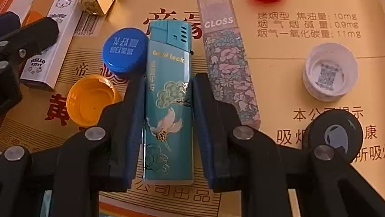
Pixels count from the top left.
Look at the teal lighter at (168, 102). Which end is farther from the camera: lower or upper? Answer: Upper.
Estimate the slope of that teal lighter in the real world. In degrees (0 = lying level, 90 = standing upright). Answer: 11°.
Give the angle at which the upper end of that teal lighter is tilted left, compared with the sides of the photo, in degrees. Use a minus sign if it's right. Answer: 1
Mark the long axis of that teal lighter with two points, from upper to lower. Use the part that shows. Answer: (166, 19) and (170, 184)
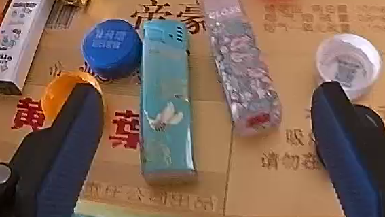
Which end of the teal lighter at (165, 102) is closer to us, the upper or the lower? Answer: Lower.
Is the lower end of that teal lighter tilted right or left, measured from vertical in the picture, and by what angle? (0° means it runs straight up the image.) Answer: 1° right.
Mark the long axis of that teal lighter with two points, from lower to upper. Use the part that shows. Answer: (167, 183) and (165, 20)
